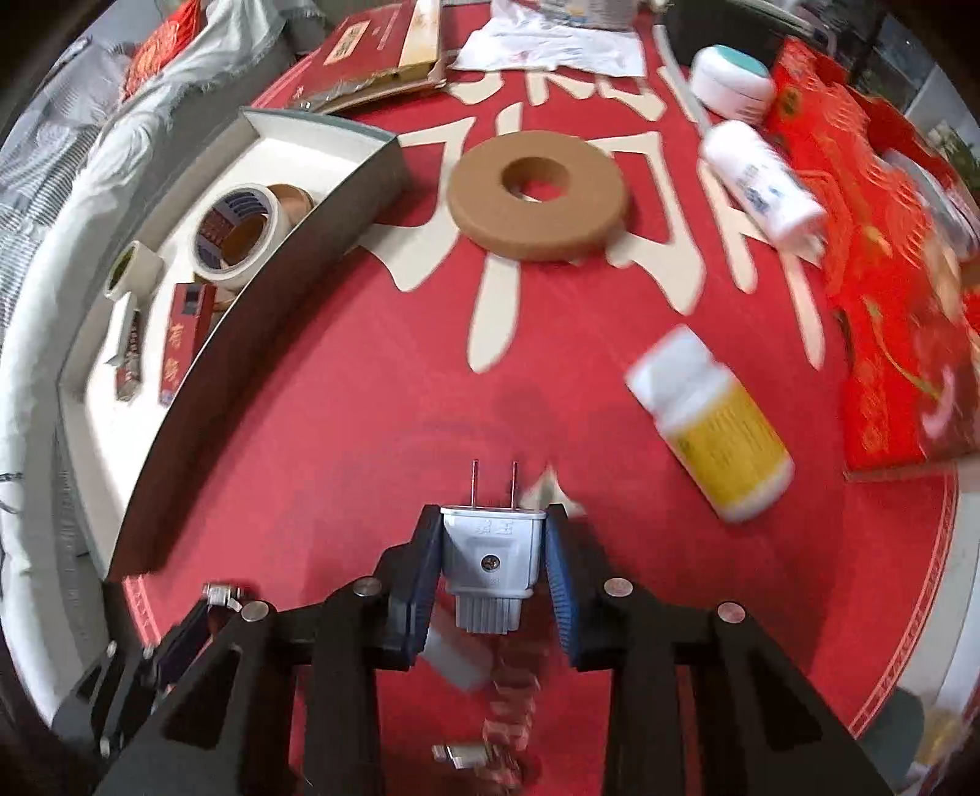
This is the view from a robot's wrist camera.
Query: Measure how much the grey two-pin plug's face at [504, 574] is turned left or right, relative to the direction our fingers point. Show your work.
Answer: Normal (right, down, forward): (-0.05, -0.13, -0.99)
Fingers: (0.01, -0.20, 0.98)
Result: Left by 3°
